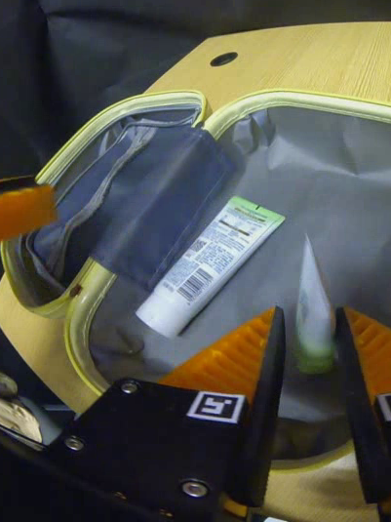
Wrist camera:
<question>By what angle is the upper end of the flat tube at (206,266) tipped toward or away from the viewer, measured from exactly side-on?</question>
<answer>8 degrees away.</answer>
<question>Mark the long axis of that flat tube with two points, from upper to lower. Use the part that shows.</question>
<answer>(262,201) and (153,330)</answer>
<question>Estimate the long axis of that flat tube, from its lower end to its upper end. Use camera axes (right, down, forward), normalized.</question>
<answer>(0.61, -0.78, 0.12)</answer>
